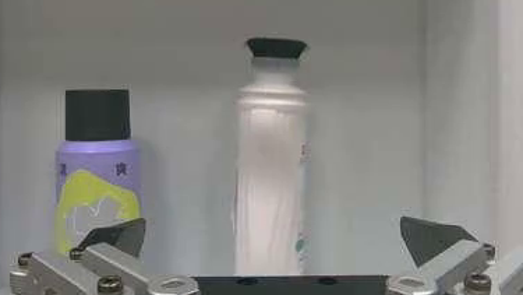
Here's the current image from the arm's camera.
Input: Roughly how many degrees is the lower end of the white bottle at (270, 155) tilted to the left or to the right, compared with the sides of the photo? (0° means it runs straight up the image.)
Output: To the left by 1°
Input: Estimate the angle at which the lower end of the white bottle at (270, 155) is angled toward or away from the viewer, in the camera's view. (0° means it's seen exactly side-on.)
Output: Away from the viewer by 3°
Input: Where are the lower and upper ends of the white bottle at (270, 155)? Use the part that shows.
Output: (268, 276) and (272, 39)
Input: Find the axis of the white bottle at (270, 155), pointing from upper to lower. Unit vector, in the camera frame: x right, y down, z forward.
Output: (-0.02, 1.00, 0.03)
